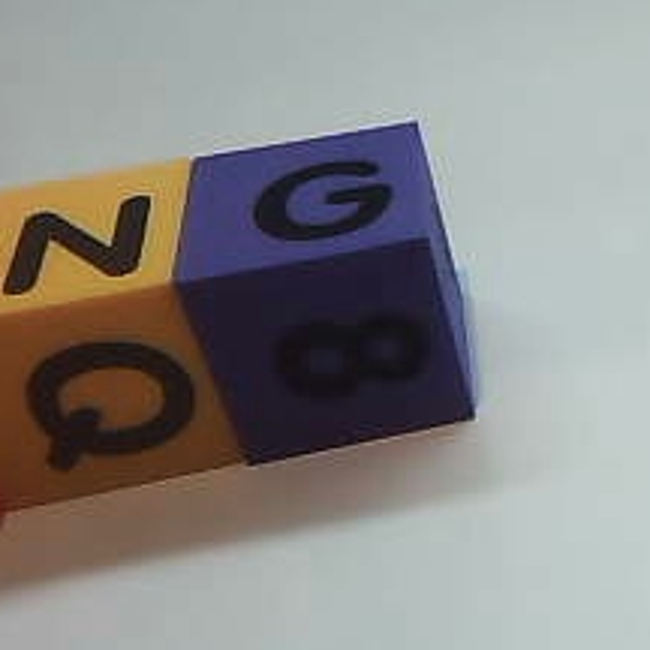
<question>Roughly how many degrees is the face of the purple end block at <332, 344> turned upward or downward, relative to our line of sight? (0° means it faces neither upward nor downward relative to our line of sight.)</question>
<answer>37 degrees down</answer>
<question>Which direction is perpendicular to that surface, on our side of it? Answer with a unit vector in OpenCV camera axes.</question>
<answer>x=-0.03, y=0.59, z=-0.81</answer>
